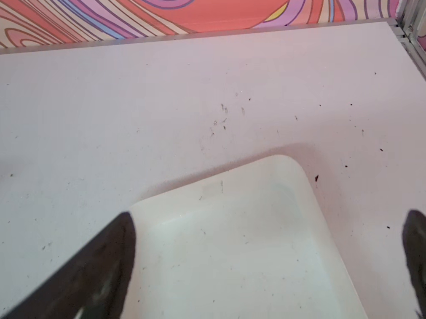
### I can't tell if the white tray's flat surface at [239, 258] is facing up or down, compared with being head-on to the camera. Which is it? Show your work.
Normal (right, down, forward): (-0.17, -0.49, -0.86)
Result: Up.

